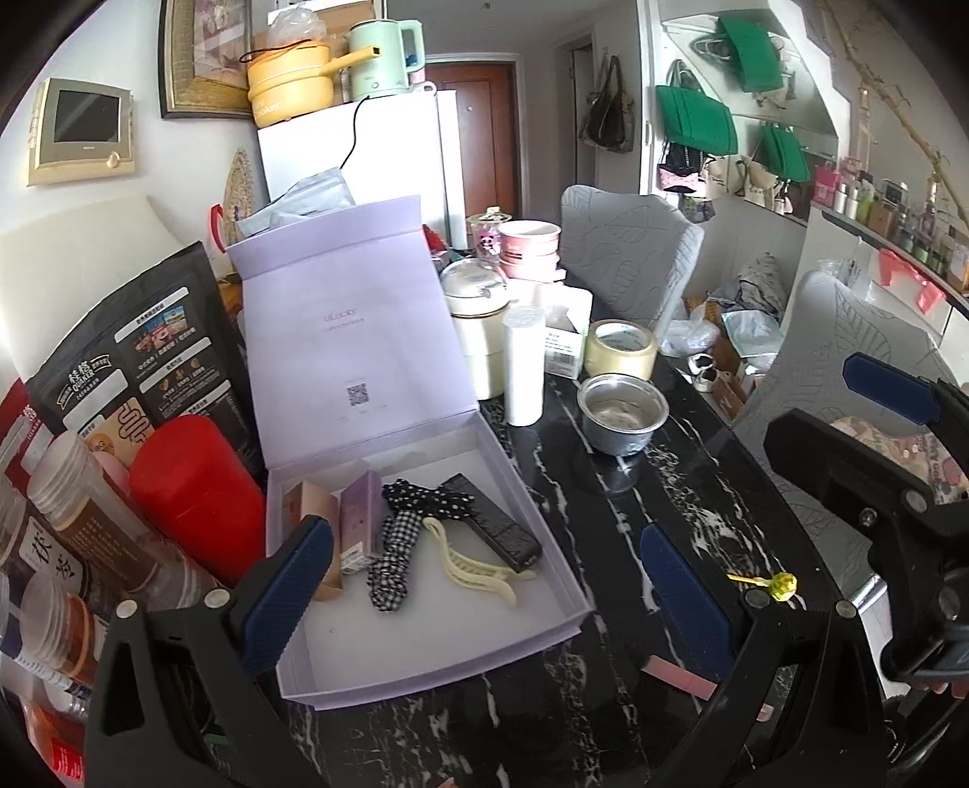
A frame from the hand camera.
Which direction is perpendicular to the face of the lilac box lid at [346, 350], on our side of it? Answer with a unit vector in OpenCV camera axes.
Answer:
x=0.17, y=-0.24, z=-0.96
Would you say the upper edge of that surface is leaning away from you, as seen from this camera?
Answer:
Yes
